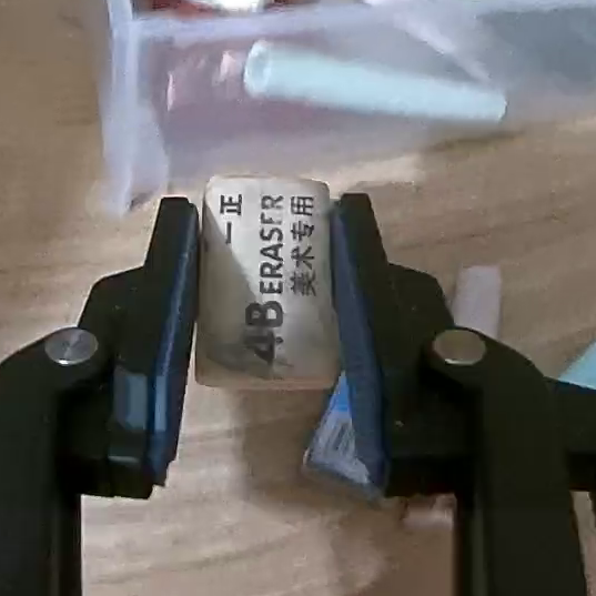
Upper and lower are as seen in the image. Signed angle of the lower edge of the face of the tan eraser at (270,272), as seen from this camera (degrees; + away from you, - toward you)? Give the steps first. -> Normal (right, down, forward): (0.02, -0.17, -0.99)
Result: -12
